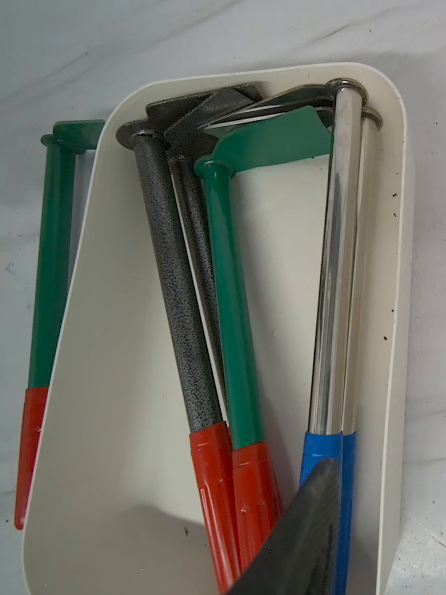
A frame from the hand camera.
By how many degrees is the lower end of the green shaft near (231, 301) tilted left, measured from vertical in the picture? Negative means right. -7
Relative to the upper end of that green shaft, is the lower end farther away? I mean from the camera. no
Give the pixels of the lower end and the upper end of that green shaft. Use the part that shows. (250, 445) and (212, 157)
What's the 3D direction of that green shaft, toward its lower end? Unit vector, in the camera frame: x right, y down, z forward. [0.13, 0.94, -0.30]
